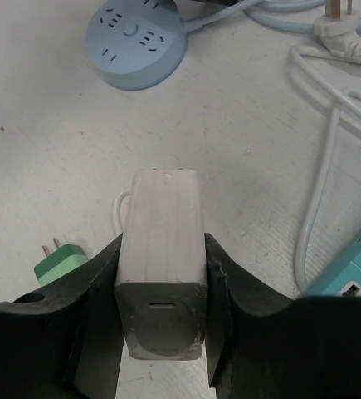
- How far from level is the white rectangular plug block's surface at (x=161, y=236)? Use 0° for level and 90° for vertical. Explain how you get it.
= Normal (right, down, forward): [-0.02, -0.72, -0.70]
Up: [-0.26, -0.25, -0.93]
Result: 33°
